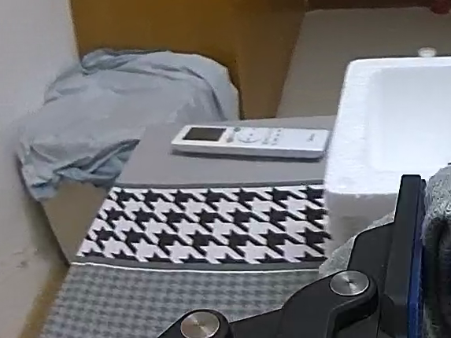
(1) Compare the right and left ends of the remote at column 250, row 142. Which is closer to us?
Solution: right
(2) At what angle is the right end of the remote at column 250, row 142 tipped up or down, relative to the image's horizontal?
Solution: 2 degrees down
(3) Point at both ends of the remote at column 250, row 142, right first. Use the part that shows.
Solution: column 329, row 144 and column 171, row 139
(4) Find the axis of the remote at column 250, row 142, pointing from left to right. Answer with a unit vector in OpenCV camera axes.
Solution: (0.94, 0.03, -0.35)
